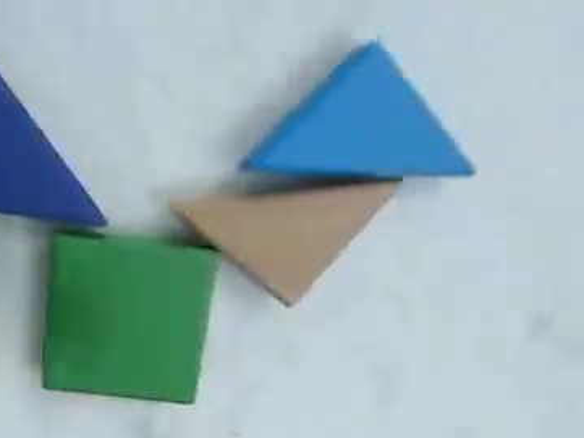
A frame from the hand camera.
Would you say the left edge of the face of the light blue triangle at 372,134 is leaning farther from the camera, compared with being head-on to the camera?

No

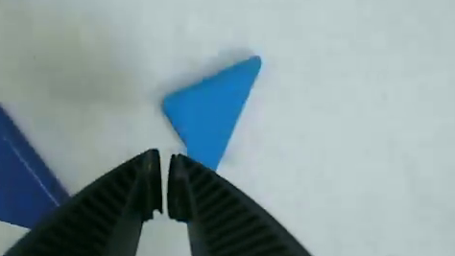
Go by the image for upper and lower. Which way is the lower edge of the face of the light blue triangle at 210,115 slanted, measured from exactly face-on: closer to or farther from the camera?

Farther from the camera

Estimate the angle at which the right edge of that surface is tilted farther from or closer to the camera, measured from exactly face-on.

0°

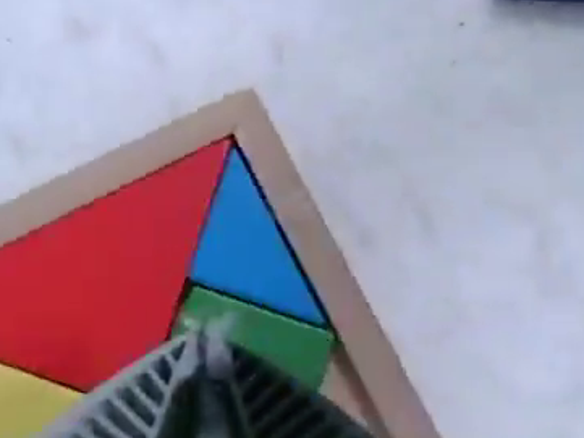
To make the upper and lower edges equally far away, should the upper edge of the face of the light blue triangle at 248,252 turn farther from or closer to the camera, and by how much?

Turn it 8° closer to the camera

